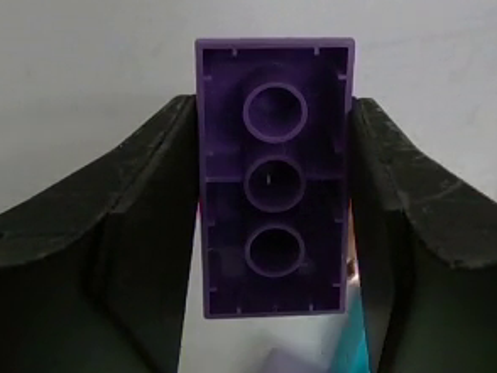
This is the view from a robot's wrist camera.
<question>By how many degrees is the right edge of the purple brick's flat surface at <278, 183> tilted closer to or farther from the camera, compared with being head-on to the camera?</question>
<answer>2 degrees farther</answer>
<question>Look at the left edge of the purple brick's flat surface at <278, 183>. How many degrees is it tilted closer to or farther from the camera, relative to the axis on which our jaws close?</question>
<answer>4 degrees closer</answer>
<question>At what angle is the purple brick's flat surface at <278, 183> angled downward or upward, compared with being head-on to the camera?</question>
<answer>18 degrees down</answer>
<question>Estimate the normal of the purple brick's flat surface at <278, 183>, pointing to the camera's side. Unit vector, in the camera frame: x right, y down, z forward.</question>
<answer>[-0.01, 0.32, -0.95]</answer>
